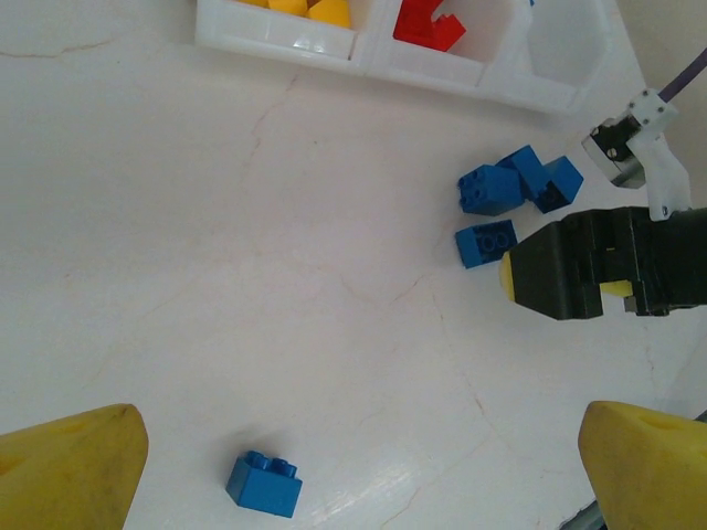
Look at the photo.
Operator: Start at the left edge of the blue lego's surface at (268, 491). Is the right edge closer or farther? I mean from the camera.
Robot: Farther.
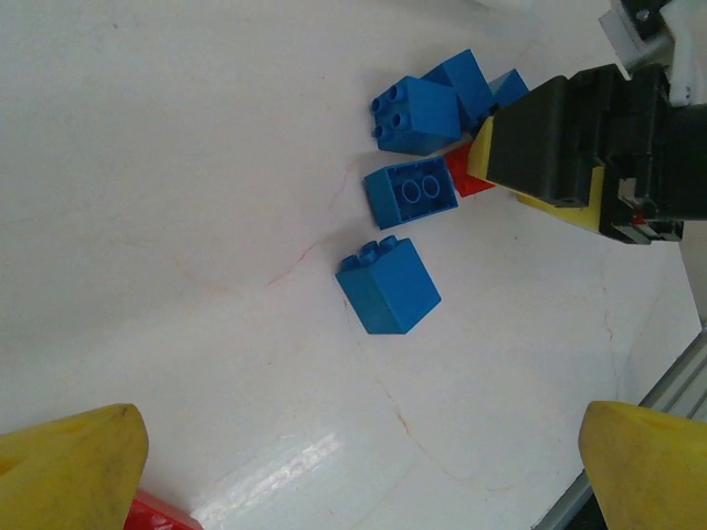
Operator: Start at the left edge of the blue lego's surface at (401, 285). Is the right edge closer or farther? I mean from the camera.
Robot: Farther.
